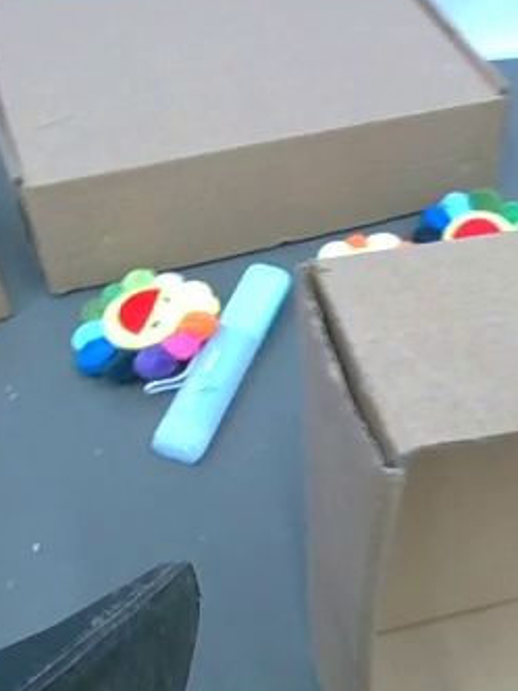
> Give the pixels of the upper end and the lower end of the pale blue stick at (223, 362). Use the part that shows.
(274, 264) and (172, 460)
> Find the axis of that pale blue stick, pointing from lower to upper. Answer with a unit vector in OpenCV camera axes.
(0.37, -0.72, 0.59)
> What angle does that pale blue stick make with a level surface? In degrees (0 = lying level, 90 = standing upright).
3 degrees
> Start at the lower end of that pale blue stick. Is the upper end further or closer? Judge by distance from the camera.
further
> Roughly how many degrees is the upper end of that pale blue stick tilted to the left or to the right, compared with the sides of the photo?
28 degrees right
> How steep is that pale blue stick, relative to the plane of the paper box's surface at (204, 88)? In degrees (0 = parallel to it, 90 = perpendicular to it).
3 degrees
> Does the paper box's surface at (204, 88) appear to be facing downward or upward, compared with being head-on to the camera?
up
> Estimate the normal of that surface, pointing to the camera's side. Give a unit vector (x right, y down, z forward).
(-0.04, -0.68, -0.73)
